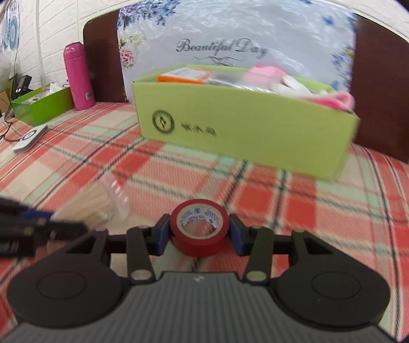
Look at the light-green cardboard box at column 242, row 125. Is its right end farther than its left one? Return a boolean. False
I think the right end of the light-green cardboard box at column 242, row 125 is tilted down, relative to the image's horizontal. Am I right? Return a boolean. True
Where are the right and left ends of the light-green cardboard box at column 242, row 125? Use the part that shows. column 352, row 156 and column 129, row 107
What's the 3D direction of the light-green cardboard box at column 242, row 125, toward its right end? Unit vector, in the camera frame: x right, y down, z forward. (0.92, 0.26, -0.29)
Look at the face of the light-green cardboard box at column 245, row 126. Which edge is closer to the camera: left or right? The right edge
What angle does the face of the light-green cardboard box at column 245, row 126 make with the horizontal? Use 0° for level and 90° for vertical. 89 degrees
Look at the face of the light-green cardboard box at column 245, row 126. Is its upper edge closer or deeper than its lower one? Closer
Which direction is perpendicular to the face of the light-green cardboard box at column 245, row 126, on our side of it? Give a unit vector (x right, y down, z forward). (-0.39, 0.60, -0.69)
